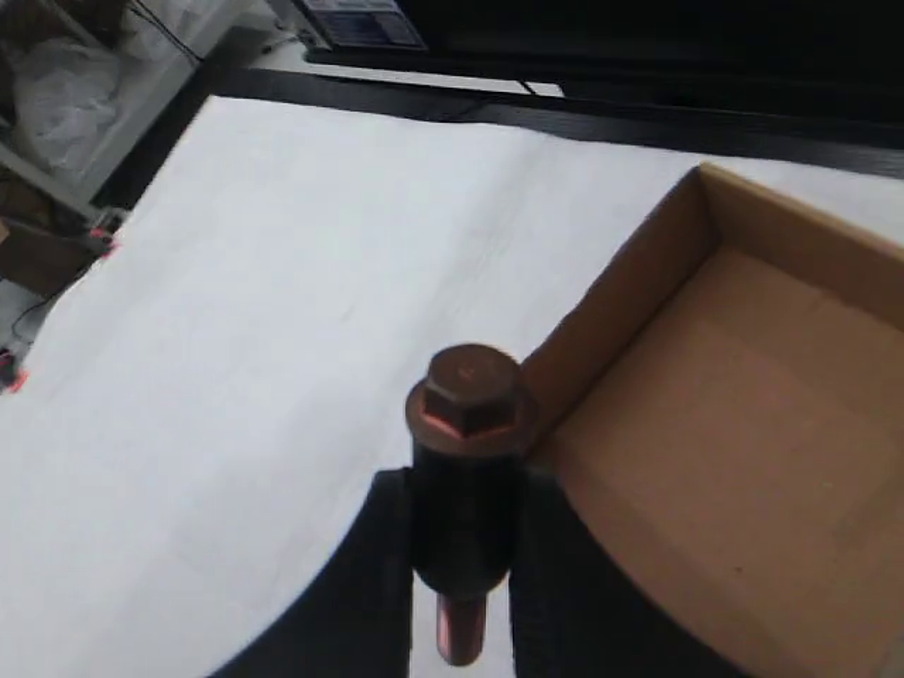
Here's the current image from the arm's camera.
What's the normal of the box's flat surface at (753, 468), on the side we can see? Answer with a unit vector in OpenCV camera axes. [-0.50, -0.45, -0.74]
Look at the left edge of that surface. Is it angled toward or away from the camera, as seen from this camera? away
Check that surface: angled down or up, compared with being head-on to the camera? up
